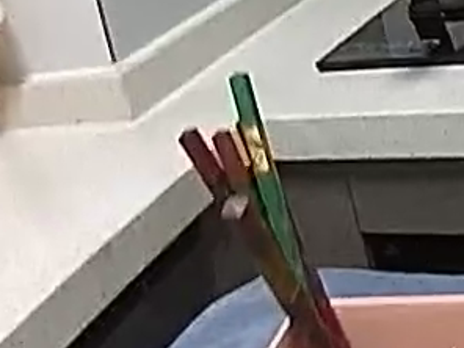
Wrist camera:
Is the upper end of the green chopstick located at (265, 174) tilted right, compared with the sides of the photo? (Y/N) N
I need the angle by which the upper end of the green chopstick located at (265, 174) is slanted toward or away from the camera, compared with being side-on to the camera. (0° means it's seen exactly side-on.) 0 degrees
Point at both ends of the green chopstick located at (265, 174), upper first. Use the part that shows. (236, 73) and (296, 274)
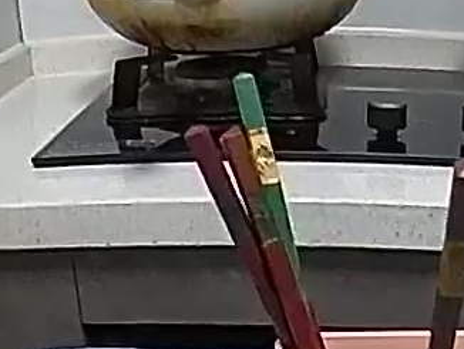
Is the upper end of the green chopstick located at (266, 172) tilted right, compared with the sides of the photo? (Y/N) N
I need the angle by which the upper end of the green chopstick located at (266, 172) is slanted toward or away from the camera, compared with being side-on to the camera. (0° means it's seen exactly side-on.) Away from the camera by 4 degrees
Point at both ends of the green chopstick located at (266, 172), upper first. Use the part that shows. (242, 71) and (289, 274)
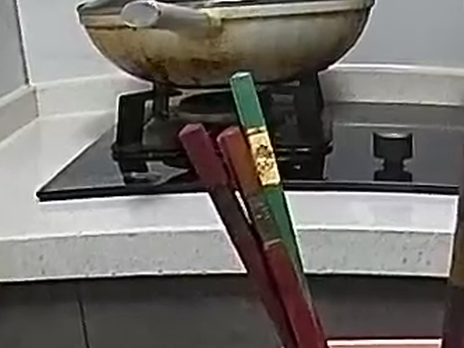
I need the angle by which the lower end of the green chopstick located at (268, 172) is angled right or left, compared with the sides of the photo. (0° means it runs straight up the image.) Right by 16 degrees
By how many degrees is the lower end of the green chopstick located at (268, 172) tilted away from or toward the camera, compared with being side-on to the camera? Toward the camera by 4 degrees
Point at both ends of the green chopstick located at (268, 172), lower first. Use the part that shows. (297, 273) and (237, 72)
